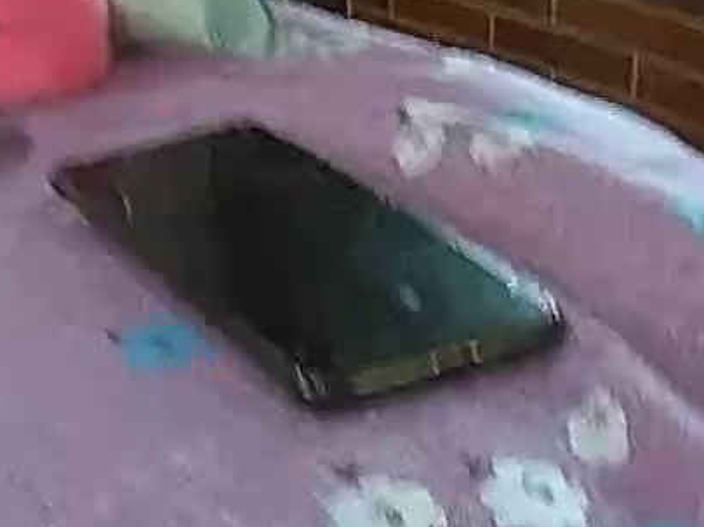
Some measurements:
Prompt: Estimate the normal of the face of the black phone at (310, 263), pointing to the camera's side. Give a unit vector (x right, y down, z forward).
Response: (0.02, -0.88, -0.48)

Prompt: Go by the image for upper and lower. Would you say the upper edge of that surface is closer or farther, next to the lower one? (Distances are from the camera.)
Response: Farther.

